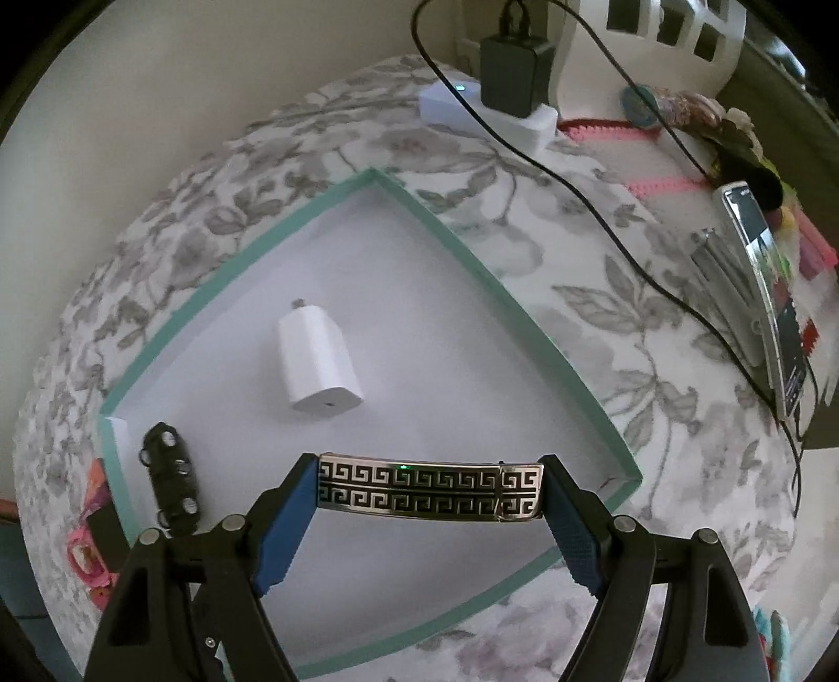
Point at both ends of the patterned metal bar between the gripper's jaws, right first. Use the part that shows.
column 543, row 495 and column 315, row 478

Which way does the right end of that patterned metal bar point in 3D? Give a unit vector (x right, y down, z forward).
(0.99, 0.05, -0.10)

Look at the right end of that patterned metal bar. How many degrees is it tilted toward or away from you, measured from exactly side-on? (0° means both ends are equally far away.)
toward by 3 deg

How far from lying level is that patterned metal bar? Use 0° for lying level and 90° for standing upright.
3 deg

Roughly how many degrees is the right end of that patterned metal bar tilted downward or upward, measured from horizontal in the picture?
down by 4 deg

